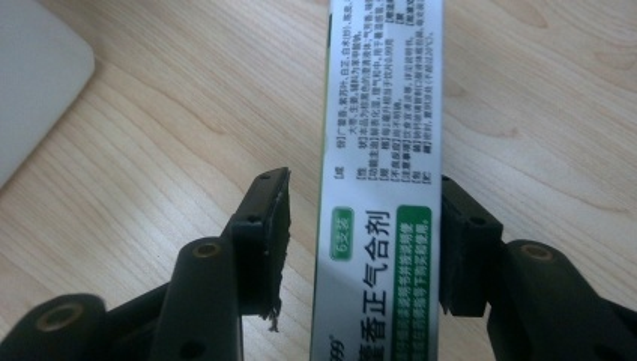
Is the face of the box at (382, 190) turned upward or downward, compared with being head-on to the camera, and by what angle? 4 deg up
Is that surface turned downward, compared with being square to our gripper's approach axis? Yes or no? no
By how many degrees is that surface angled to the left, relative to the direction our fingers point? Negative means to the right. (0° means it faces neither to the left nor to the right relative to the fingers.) 2
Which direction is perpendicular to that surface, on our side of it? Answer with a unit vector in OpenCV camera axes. x=-0.02, y=-0.11, z=-0.99
